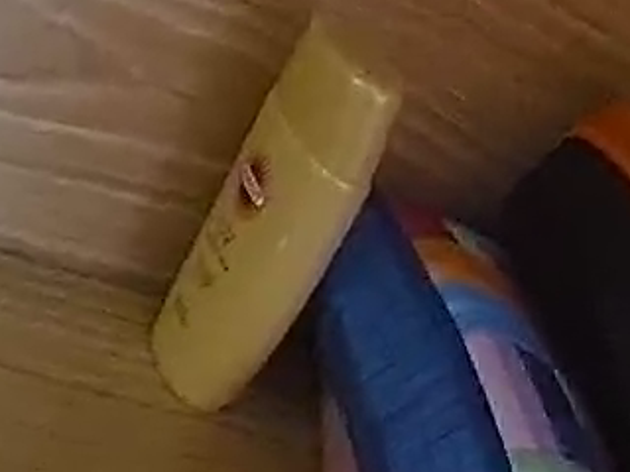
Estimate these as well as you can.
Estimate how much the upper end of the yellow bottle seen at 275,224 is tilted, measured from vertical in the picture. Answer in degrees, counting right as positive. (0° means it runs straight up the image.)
28
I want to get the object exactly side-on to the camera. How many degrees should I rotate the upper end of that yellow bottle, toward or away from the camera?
Turn it away from the camera by 24 degrees
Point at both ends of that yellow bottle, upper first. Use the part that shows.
362,46 and 176,395
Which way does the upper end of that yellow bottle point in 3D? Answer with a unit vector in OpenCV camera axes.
[0.50, -0.78, -0.38]
